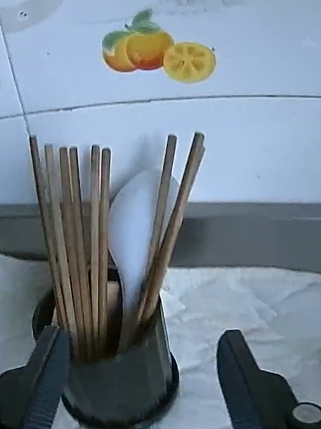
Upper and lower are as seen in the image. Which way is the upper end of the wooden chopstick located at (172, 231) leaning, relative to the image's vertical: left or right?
Right.
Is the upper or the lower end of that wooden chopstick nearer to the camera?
The upper end.
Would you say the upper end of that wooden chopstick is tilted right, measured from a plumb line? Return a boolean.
True
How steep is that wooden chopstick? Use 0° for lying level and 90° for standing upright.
54°.
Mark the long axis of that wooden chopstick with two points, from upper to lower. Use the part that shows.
(202, 133) and (141, 328)
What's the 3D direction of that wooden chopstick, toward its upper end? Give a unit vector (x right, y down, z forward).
[0.29, -0.95, -0.10]
